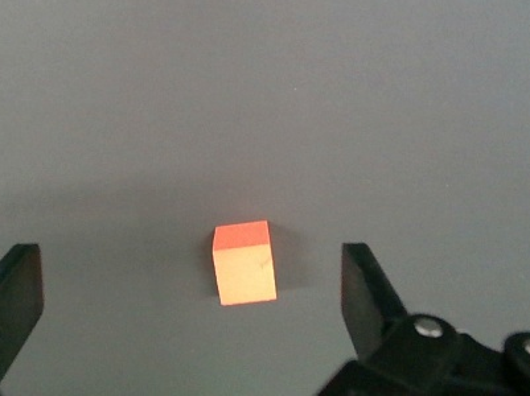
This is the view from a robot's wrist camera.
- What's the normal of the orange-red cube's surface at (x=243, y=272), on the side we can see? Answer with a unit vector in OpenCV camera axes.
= x=0.04, y=0.33, z=-0.94
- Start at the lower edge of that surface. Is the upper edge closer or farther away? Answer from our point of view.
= Closer
